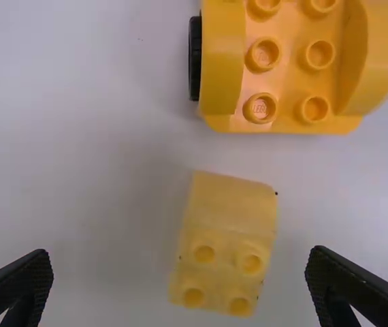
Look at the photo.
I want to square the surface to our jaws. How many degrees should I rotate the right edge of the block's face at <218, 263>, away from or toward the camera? Turn it 1° away from the camera
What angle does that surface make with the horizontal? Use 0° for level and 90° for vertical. 2°
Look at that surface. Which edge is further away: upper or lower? The lower edge
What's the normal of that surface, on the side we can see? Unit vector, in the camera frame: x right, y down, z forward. [0.04, 0.19, -0.98]
